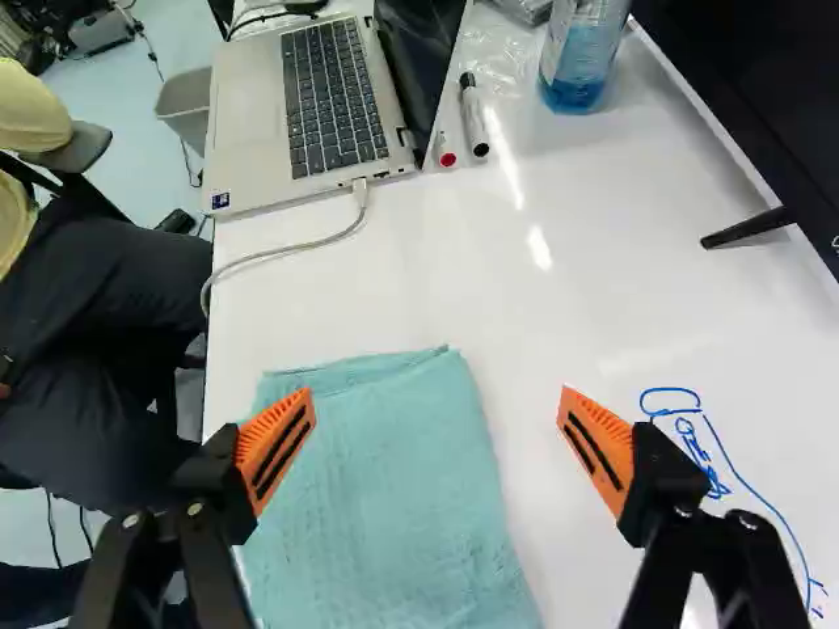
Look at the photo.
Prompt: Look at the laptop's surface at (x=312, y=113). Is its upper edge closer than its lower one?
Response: No

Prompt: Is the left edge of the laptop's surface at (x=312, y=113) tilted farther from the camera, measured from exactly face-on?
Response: Yes

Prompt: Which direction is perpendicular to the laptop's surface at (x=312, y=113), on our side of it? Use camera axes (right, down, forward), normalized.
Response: x=-0.11, y=-0.39, z=-0.91

